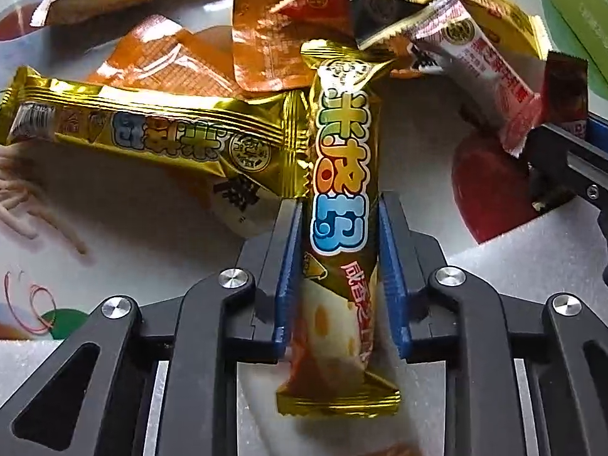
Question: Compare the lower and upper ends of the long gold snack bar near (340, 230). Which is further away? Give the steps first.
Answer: Ends: upper (349, 41); lower (330, 416)
Axis, lower to upper (right, down, forward): (0.08, -0.98, 0.16)
Result: Upper.

